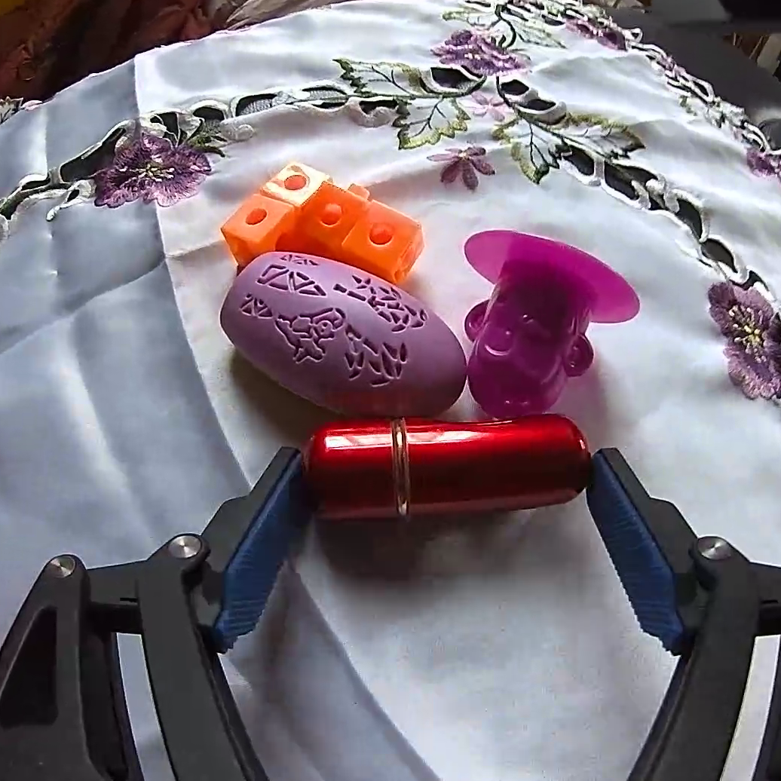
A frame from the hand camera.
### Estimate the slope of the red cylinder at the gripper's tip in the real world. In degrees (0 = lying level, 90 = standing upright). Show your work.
Ends: right <590, 455>; left <304, 475>
Axis, left to right (right, down, forward): x=1.00, y=-0.04, z=-0.01
Up: x=0.05, y=-0.39, z=-0.92
Result: 4 degrees.

